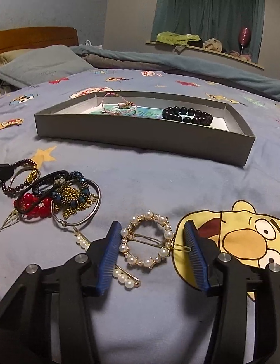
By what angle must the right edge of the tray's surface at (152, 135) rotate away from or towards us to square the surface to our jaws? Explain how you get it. Normal (right, down, forward): (-0.30, 0.60, -0.74)
Line between the fingertips: (1.00, 0.00, -0.06)
Result: Turn it away from us by 15 degrees.
